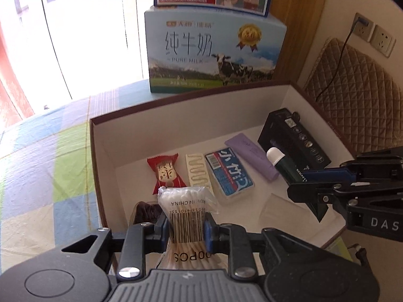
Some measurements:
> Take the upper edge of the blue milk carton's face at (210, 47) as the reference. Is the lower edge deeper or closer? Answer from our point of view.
Deeper.
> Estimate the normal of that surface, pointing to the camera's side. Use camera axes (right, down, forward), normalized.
x=-0.03, y=0.77, z=-0.64
